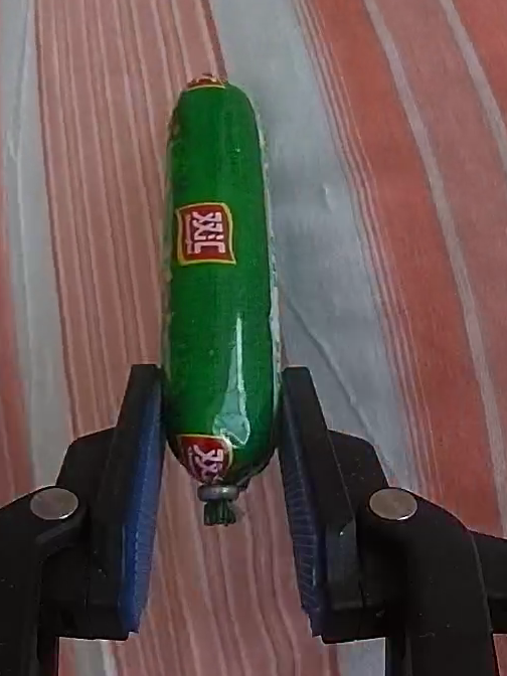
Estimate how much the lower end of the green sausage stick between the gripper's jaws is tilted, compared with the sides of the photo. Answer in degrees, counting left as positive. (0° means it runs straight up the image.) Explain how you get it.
Ends: lower (226, 524); upper (211, 77)
Result: -2
